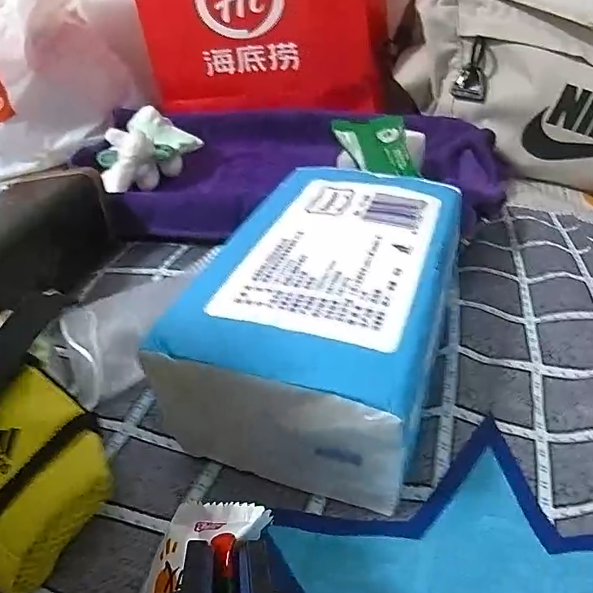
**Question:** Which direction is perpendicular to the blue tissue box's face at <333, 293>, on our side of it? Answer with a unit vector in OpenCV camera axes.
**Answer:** [-0.06, -0.80, -0.60]

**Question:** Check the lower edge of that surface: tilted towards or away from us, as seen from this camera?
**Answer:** towards us

